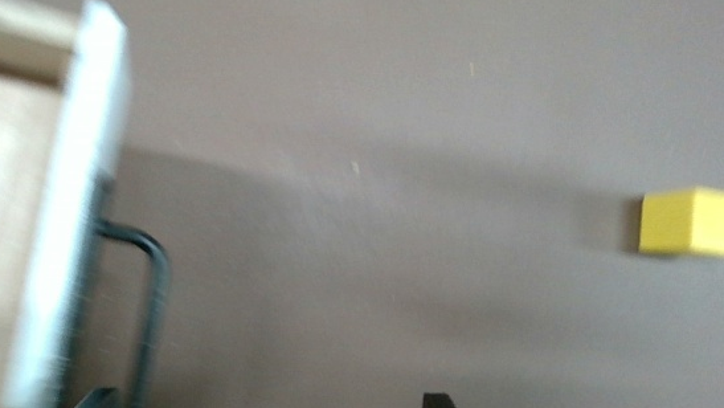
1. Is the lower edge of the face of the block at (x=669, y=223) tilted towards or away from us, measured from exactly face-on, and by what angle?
7 degrees towards us
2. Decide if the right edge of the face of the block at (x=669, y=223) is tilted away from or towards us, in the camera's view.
towards us
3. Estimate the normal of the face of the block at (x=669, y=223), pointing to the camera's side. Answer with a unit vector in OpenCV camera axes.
(-0.86, -0.12, -0.50)
